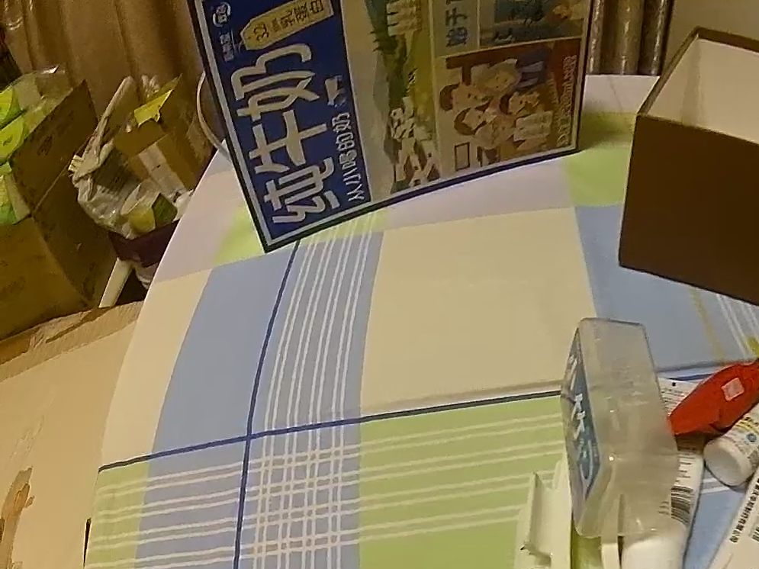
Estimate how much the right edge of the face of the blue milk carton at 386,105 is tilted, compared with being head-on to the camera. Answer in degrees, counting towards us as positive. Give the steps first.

Normal (right, down, forward): [0.30, 0.60, -0.75]
Result: -17

